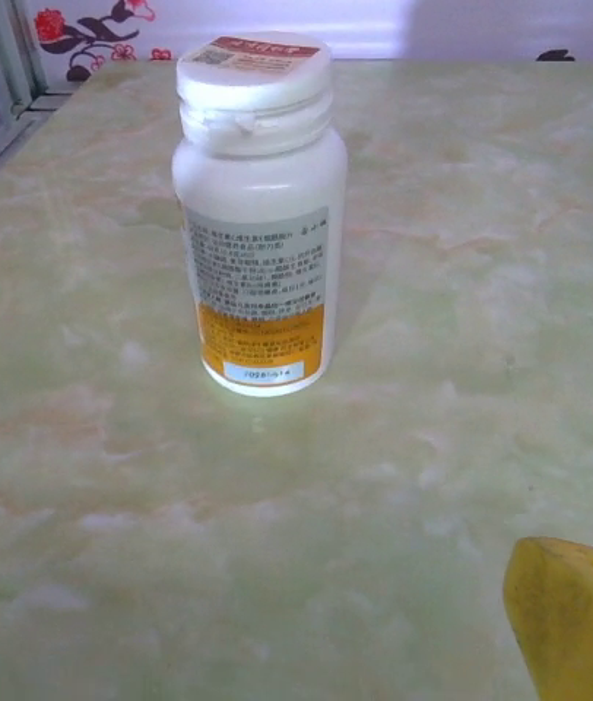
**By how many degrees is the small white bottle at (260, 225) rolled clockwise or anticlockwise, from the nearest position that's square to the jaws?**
6 degrees anticlockwise.

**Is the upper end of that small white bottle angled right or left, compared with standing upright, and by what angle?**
1 degree left.

